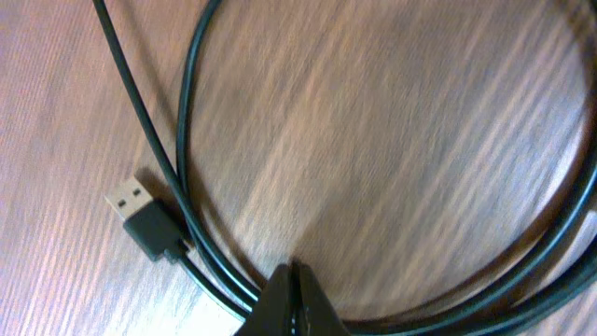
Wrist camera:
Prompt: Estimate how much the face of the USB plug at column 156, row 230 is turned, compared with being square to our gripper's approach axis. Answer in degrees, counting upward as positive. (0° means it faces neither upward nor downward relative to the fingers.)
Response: 34

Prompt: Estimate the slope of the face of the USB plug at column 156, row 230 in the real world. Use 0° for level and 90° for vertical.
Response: 21°

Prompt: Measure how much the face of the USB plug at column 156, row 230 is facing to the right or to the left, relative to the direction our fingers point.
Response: 5° right

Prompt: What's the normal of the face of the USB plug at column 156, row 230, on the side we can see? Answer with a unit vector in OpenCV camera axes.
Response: [0.08, -0.17, -0.98]

